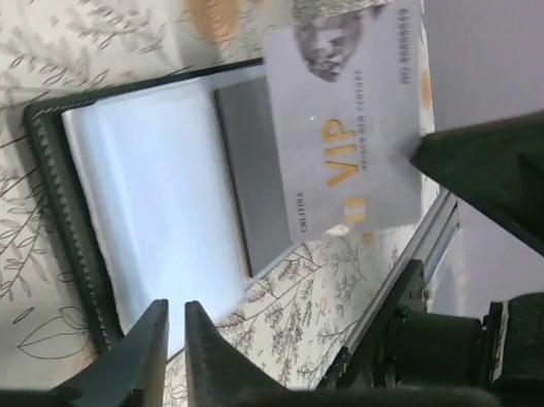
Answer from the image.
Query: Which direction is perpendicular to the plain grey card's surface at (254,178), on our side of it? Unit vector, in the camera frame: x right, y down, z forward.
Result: [0.87, -0.04, -0.50]
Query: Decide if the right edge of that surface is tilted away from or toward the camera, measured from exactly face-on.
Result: away from the camera
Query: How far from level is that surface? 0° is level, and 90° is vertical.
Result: 1 deg
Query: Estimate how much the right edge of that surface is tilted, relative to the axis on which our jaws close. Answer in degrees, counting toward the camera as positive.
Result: -49
